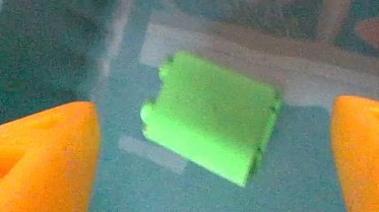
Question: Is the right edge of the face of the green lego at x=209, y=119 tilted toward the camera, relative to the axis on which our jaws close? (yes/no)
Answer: yes

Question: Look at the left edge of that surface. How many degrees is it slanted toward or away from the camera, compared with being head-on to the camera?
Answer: away by 12°

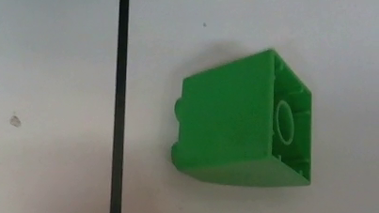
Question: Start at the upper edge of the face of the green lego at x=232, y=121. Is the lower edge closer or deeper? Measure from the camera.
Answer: closer

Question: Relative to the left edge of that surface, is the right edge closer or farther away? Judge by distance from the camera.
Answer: closer

